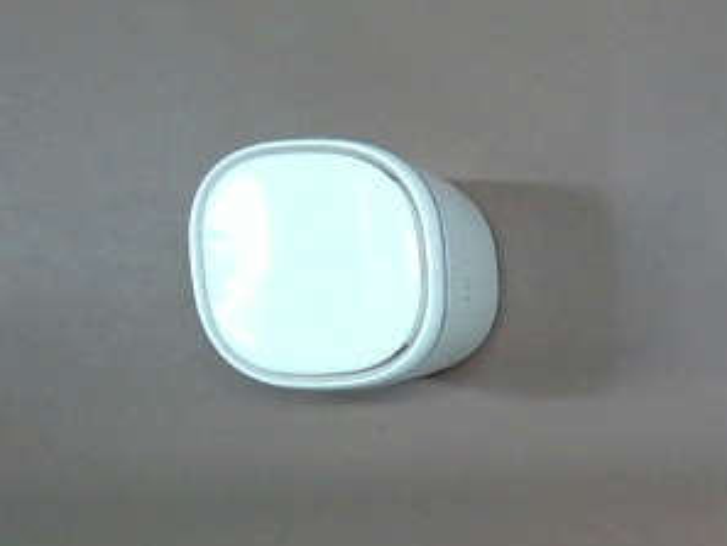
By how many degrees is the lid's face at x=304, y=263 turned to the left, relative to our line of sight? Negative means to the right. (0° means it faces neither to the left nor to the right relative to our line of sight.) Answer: 27
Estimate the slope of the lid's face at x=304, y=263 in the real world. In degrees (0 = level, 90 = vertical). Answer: 1°
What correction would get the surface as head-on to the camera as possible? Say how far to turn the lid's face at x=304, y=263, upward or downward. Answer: turn it 2° down
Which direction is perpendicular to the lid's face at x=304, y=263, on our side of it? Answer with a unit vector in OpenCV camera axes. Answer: x=-0.41, y=-0.02, z=-0.91
